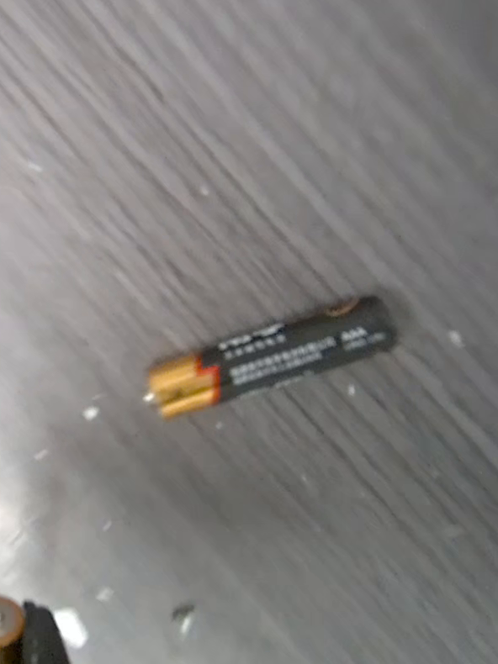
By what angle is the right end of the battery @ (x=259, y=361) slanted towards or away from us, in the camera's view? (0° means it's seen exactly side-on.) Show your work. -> Ends: right (x=392, y=320); left (x=146, y=396)
Axis, left to right (right, down, forward): (0.94, -0.32, 0.13)
Result: 8° away from us.
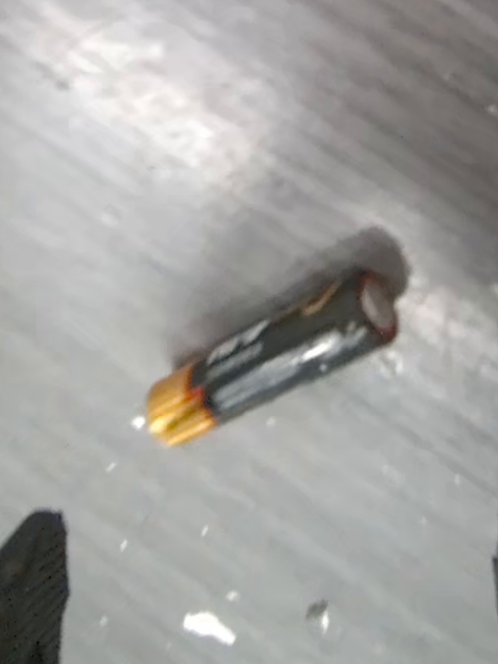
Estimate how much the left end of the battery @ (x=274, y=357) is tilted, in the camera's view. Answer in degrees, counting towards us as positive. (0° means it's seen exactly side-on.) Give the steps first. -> Ends: left (x=147, y=424); right (x=393, y=294)
Axis, right to left (right, down, forward): (-0.75, 0.38, 0.54)
Result: -33
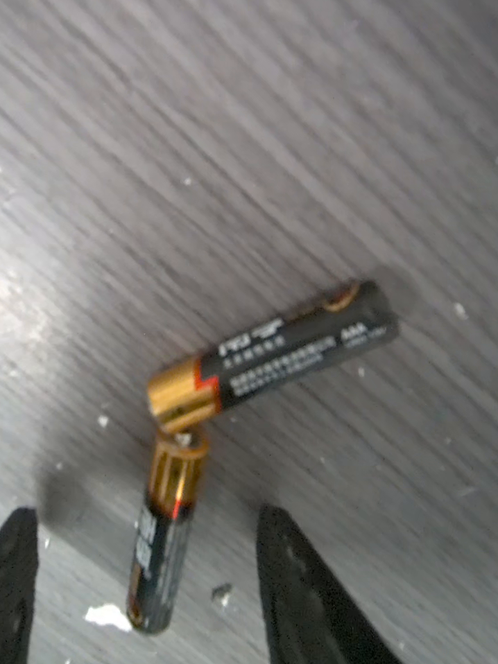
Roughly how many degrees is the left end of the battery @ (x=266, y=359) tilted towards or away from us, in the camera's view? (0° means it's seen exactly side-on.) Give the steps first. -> Ends: left (x=151, y=411); right (x=389, y=302)
Axis, right to left (right, down, forward): (-0.91, 0.42, 0.02)
Result: 0°.
